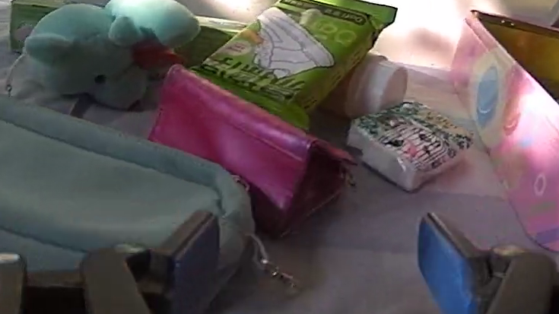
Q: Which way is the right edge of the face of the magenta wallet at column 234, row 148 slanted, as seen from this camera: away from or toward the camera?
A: toward
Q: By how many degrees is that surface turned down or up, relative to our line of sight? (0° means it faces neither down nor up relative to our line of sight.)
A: 1° down
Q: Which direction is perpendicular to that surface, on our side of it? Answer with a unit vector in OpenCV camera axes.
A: x=-0.52, y=0.03, z=-0.86
